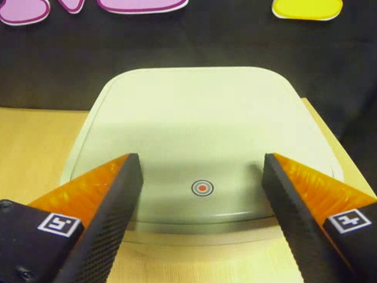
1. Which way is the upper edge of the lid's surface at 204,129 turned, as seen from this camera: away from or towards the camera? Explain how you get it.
Normal (right, down, forward): (0.00, -0.61, -0.79)
Result: Away.
